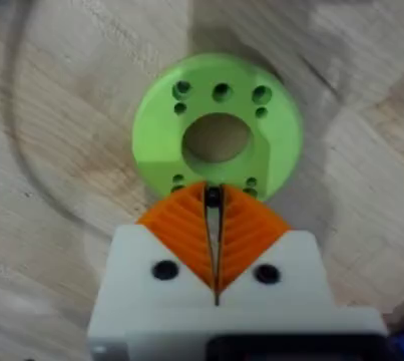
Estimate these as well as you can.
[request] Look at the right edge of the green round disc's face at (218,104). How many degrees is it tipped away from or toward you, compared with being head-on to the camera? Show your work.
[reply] Normal (right, down, forward): [0.02, 0.50, -0.87]
Result: Away by 3 deg
